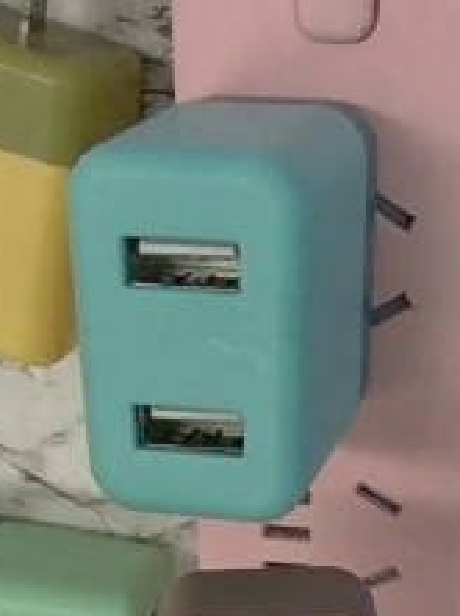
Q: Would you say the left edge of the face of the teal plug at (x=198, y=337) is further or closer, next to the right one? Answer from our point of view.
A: further
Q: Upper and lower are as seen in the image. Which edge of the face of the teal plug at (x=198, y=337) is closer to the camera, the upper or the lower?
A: upper
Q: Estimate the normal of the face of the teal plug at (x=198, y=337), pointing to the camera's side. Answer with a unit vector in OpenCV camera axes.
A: x=-0.28, y=0.25, z=-0.93
